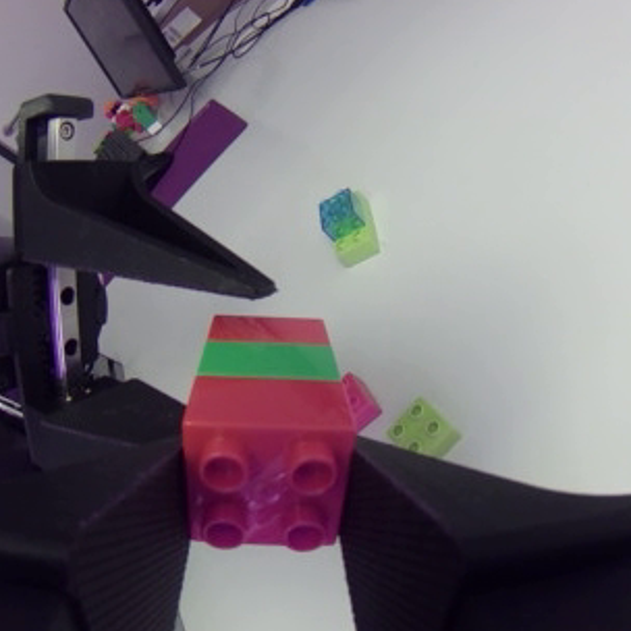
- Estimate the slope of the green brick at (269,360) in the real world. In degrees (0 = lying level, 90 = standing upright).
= 44 deg.
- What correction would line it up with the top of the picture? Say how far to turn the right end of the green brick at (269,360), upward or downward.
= Turn it 3 deg upward.
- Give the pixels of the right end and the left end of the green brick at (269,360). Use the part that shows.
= (339,363) and (199,356)
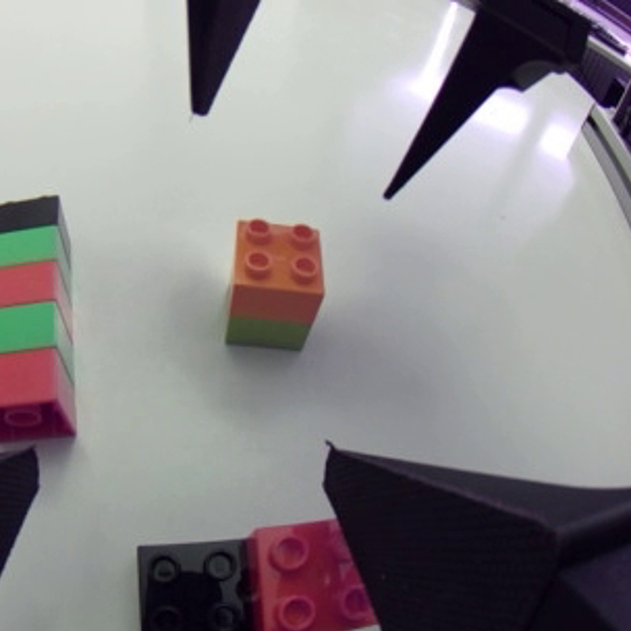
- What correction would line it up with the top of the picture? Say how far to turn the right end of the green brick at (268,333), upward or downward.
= Turn it 6 deg upward.
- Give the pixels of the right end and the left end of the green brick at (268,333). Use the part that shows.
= (309,337) and (227,329)
